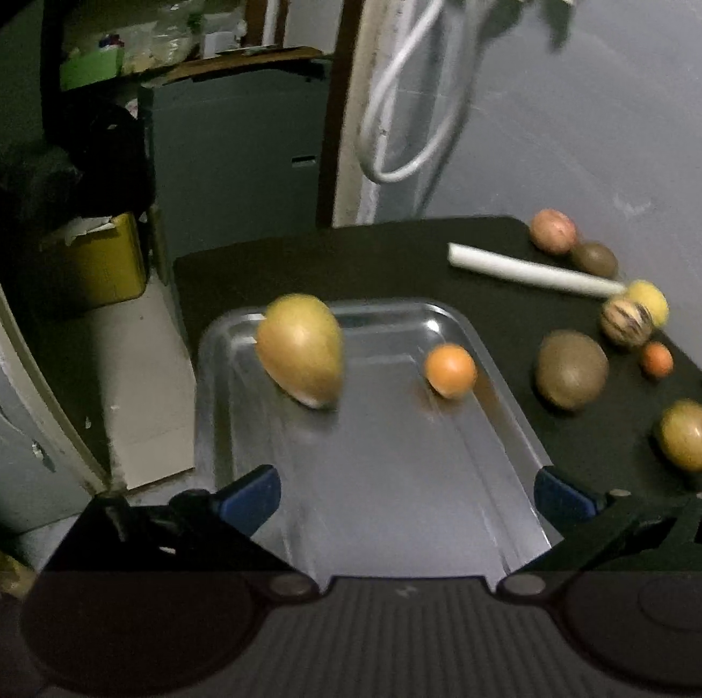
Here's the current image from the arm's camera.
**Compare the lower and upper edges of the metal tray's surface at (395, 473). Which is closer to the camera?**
lower

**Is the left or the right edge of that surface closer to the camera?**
left

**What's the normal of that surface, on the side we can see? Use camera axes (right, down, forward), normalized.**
x=0.08, y=-0.71, z=-0.70

